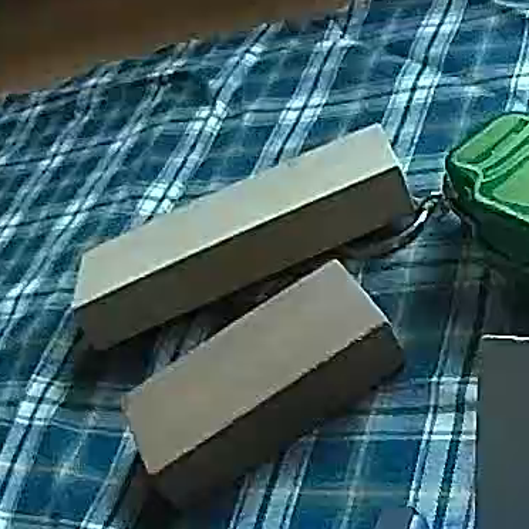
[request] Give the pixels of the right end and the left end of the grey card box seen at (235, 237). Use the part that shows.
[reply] (400, 164) and (74, 315)
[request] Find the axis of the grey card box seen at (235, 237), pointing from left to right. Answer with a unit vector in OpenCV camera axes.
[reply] (0.91, -0.40, -0.12)
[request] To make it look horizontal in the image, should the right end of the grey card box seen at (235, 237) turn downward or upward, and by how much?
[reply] turn it 25° down
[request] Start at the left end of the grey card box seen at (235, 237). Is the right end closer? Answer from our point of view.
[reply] yep
